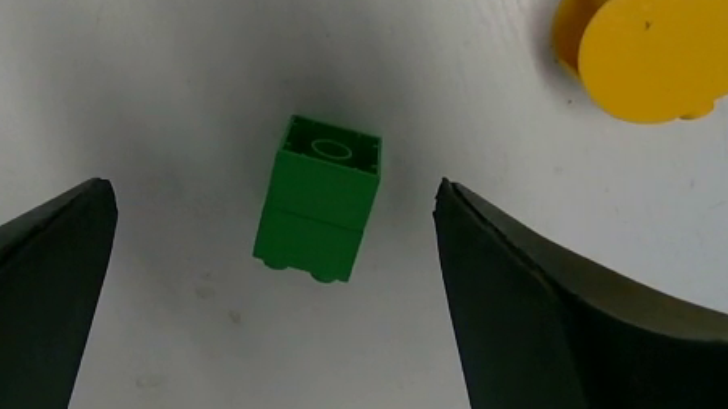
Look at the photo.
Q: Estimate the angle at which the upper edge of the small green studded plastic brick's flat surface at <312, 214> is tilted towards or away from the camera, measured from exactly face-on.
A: Towards by 29°
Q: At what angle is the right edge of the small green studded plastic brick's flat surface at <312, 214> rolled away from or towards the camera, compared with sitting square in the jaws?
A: Towards by 7°
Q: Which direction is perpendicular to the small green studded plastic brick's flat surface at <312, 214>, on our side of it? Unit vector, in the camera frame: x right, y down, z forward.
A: [-0.04, 0.47, -0.88]
